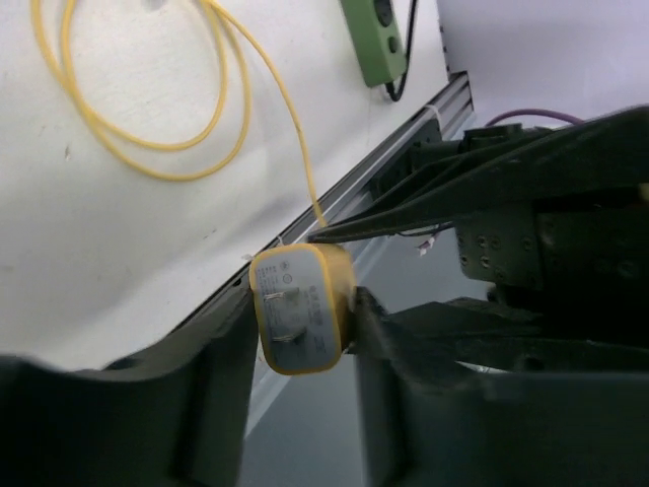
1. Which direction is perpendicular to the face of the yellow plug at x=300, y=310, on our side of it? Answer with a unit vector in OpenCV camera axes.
[-0.21, 0.00, -0.98]
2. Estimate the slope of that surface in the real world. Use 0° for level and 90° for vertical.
66 degrees
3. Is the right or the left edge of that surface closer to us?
The right edge
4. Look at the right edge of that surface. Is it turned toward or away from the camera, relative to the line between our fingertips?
Toward the camera
